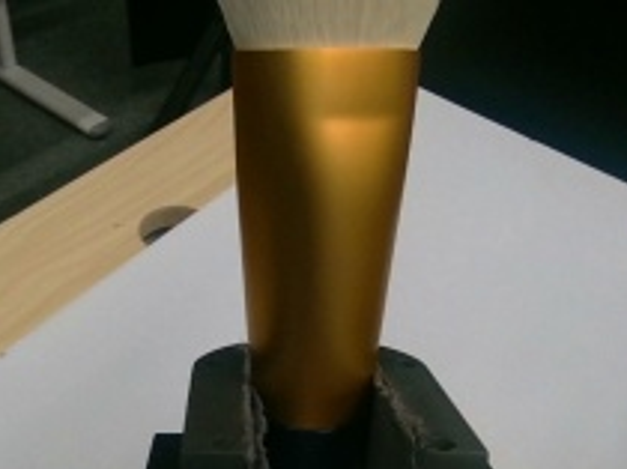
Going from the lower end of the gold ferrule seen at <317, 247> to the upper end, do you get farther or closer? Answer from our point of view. closer
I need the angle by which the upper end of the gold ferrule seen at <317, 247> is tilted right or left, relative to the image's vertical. right by 3°
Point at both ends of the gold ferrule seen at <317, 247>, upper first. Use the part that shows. <326, 48> and <309, 427>
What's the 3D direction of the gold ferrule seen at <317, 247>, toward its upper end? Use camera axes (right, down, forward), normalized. [0.03, -0.96, -0.28]
